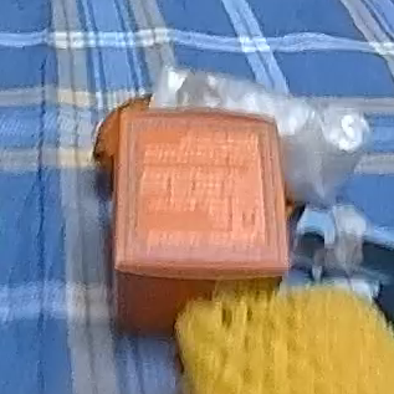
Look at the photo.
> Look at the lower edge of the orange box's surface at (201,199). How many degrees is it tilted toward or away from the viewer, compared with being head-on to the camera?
toward by 32 deg
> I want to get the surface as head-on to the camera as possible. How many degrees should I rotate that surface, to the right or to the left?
turn it left by 8 deg
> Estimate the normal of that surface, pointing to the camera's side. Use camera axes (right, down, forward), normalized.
(0.11, -0.53, -0.84)
